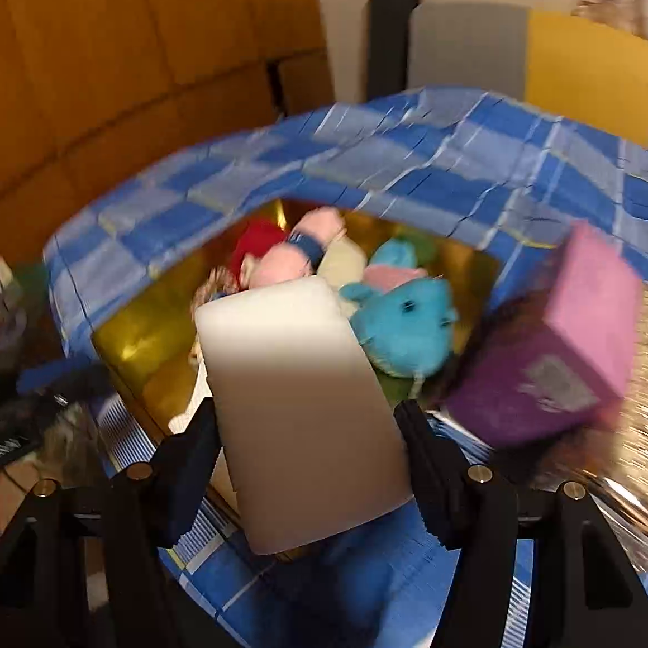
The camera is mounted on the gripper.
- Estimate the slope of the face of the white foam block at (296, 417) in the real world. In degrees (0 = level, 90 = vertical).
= 12°.
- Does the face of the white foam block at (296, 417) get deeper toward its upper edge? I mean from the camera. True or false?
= True.
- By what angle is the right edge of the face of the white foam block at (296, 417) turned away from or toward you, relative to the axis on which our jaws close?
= 2° toward me.
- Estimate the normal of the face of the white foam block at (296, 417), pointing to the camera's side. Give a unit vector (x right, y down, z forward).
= [0.00, -0.55, -0.84]
